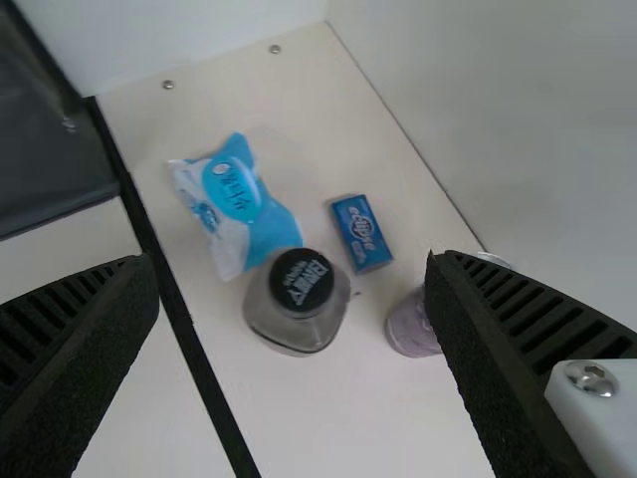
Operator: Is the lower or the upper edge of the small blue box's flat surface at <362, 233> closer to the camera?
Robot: lower
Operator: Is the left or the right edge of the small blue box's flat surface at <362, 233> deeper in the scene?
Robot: right
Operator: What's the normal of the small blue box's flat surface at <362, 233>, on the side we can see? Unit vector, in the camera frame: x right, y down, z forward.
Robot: (0.08, -0.35, -0.93)
